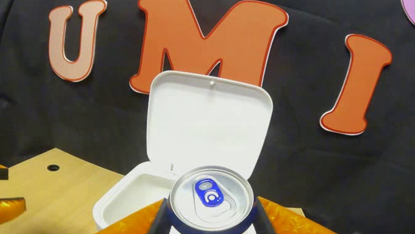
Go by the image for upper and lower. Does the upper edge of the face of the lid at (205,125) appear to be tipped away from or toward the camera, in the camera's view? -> toward
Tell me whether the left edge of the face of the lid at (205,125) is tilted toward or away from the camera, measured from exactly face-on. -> away
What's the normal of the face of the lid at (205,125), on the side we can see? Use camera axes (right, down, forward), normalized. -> (-0.20, 0.25, -0.95)
